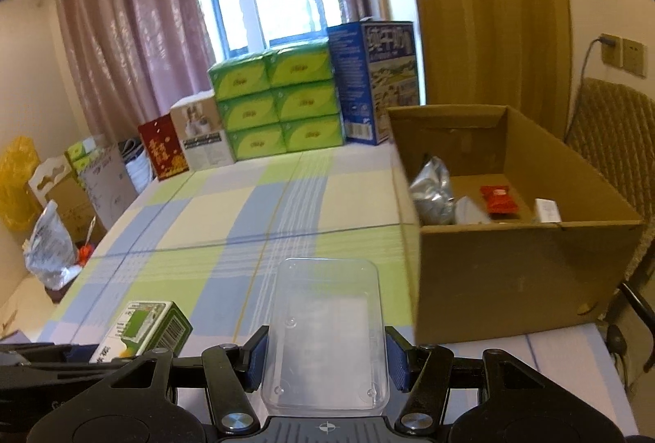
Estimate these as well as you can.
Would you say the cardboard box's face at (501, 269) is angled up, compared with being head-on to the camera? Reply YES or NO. NO
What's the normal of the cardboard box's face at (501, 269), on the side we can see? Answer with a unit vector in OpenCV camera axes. x=-0.10, y=0.56, z=-0.82
